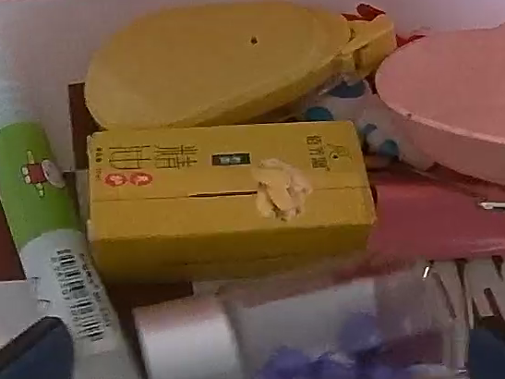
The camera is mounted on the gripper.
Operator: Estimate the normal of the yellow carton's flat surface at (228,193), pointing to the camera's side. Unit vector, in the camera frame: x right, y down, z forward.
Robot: x=0.11, y=-0.43, z=-0.90
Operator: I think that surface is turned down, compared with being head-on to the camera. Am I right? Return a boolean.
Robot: false
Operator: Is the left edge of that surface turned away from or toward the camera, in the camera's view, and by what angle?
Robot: 5° toward the camera
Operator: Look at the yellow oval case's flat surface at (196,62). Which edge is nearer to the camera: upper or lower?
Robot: the lower edge
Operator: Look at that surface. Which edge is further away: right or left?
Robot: the left edge
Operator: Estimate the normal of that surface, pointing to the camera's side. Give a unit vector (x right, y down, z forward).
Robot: x=-0.17, y=-0.52, z=-0.84
